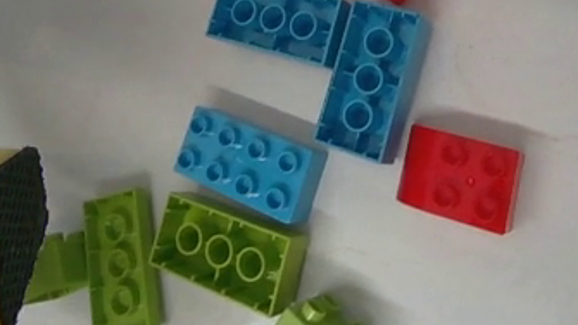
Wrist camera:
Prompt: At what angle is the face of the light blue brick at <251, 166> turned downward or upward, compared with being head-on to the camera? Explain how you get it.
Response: Normal (right, down, forward): (-0.41, -0.06, -0.91)
Result: 4° up.

